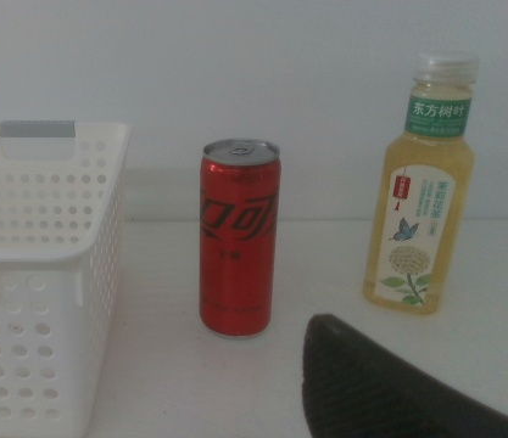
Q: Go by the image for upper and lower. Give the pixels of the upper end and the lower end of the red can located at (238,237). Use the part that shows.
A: (239,139) and (237,336)
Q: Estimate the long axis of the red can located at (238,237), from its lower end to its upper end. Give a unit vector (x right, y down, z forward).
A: x=0.03, y=-0.87, z=-0.49
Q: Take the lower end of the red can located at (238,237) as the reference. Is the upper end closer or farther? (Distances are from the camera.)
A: Closer
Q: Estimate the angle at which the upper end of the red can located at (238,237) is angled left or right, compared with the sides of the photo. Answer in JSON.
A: {"direction": "right", "degrees": 1}
